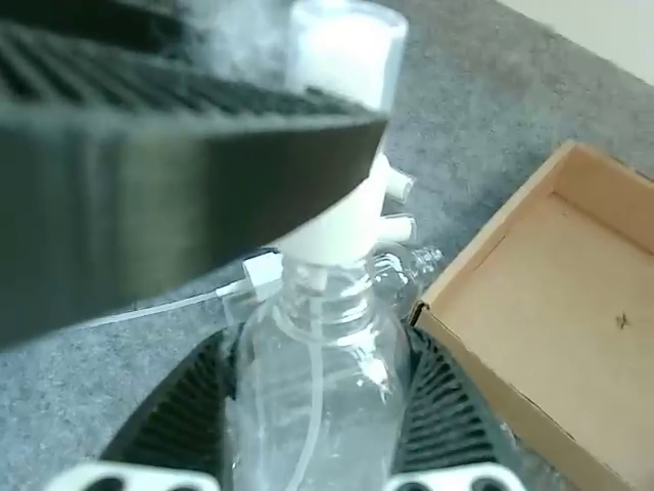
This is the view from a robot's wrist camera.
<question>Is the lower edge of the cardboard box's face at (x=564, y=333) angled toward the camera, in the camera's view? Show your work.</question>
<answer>Normal (right, down, forward): (0.02, -0.55, -0.83)
Result: Yep</answer>
